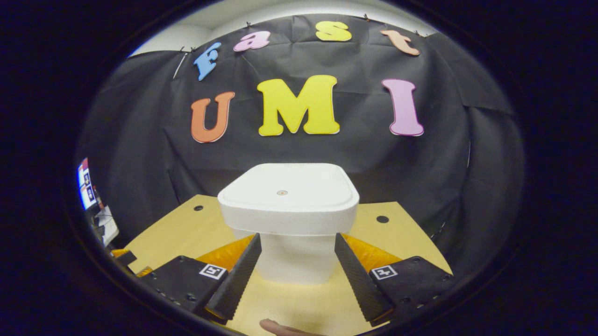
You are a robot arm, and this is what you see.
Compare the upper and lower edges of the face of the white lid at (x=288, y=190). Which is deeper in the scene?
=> the upper edge
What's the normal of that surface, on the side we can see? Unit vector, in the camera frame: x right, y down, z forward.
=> (-0.02, -0.95, -0.30)
